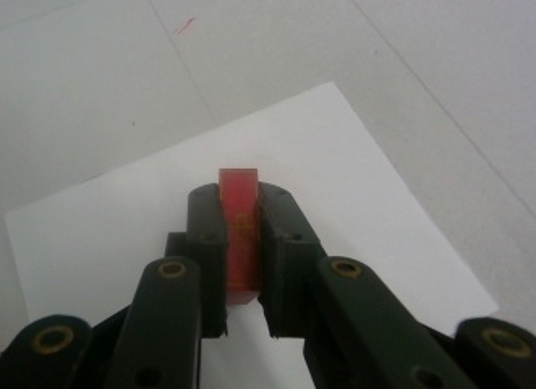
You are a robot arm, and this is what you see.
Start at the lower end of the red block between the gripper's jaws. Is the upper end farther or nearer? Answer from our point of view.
Farther
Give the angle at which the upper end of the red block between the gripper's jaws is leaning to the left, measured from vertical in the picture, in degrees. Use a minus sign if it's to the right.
4
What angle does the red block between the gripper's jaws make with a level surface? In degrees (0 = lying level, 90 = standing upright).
2°
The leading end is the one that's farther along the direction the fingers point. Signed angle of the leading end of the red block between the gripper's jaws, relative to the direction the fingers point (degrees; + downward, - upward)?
-49
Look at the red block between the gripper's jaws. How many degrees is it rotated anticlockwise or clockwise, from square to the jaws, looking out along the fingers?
Anticlockwise by 2°
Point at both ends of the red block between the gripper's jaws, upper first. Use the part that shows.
(237,168) and (246,303)
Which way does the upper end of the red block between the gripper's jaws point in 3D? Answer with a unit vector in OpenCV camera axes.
x=-0.09, y=-0.92, z=0.39
